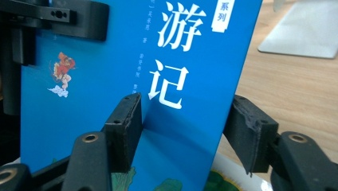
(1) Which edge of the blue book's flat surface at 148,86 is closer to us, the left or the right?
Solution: Right
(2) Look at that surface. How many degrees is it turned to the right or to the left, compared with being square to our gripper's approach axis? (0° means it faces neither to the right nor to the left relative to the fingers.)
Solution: 23° left
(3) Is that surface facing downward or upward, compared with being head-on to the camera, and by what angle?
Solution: 3° down
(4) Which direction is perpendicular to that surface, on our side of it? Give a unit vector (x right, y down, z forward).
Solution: x=-0.38, y=0.10, z=-0.92
